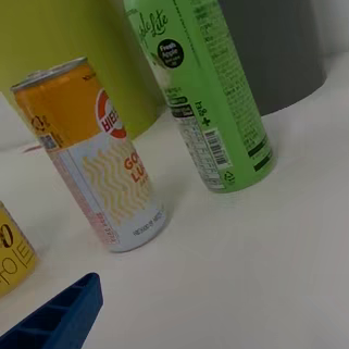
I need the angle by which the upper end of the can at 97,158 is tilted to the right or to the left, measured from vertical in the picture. 27 deg left
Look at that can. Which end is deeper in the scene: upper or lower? lower
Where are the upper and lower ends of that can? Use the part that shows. 50,66 and 141,244
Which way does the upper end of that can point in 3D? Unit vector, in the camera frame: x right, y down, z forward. [-0.37, -0.86, -0.35]
